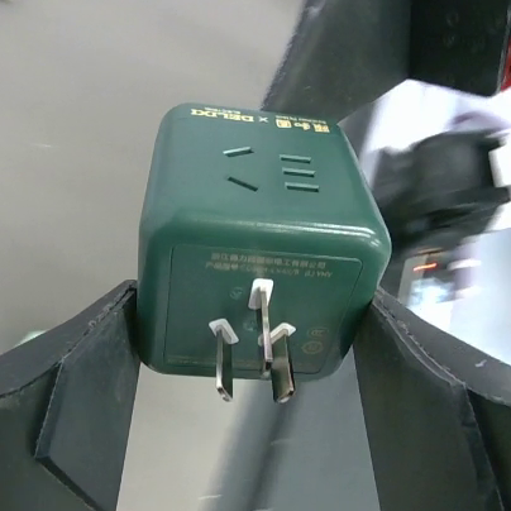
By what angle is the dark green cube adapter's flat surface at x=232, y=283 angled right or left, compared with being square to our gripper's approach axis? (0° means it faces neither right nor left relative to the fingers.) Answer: 4 deg right.
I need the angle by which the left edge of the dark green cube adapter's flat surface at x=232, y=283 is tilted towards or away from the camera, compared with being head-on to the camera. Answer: 2 deg towards the camera.
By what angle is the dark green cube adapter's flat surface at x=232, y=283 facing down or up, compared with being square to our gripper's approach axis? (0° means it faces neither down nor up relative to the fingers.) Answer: 15 deg up.
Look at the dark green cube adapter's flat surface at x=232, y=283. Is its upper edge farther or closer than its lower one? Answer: Closer.
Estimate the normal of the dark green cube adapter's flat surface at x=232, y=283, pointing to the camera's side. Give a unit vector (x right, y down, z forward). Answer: (0.07, 0.62, -0.78)
